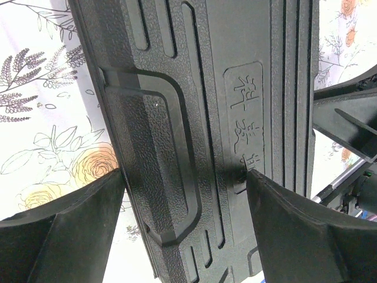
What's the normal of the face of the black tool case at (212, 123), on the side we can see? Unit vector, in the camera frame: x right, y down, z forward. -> [0.50, 0.24, -0.83]
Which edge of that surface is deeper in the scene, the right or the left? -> the right edge
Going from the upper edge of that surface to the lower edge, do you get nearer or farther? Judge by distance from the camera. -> farther
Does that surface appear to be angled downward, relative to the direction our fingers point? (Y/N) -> N
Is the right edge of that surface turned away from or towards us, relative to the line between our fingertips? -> away from us
